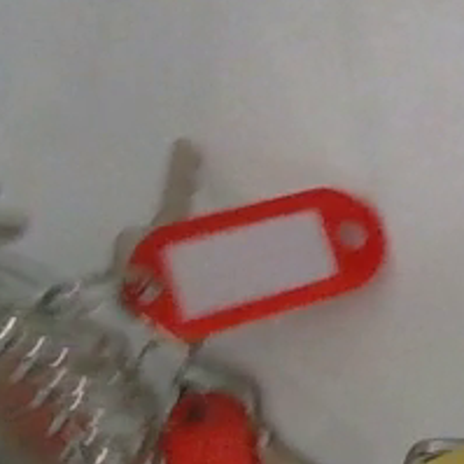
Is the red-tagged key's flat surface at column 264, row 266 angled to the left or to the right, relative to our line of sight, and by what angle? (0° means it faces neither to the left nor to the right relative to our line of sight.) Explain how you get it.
Normal (right, down, forward): x=0.09, y=-0.29, z=-0.95
Result: 7° to the right.
